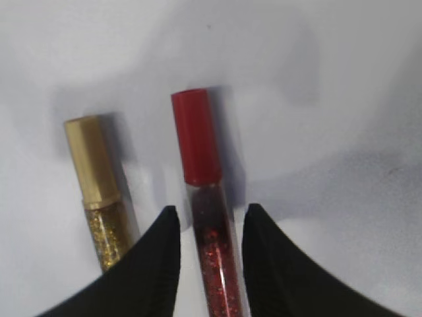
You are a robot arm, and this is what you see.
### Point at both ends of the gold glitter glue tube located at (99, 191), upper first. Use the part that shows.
(83, 117) and (116, 267)

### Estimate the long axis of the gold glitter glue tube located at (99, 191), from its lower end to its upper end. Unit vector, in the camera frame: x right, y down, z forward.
[-0.14, -0.96, -0.23]

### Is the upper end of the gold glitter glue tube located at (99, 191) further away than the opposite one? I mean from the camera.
nope

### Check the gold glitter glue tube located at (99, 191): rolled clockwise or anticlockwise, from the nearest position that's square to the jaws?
anticlockwise

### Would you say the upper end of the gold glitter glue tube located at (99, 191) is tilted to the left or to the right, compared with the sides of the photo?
left

